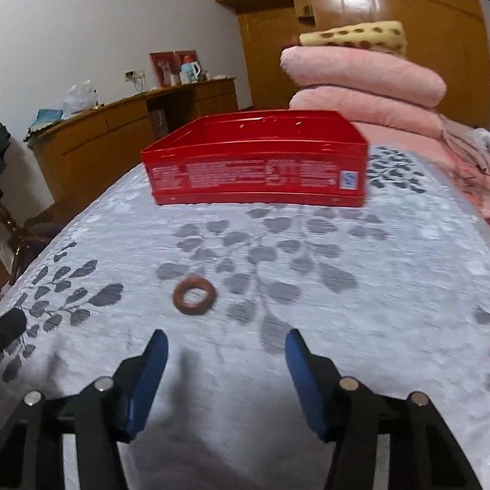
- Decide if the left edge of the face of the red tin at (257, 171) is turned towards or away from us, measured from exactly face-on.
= away
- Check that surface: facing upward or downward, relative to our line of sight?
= down
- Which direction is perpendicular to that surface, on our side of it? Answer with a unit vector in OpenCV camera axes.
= [-0.20, 0.59, -0.78]
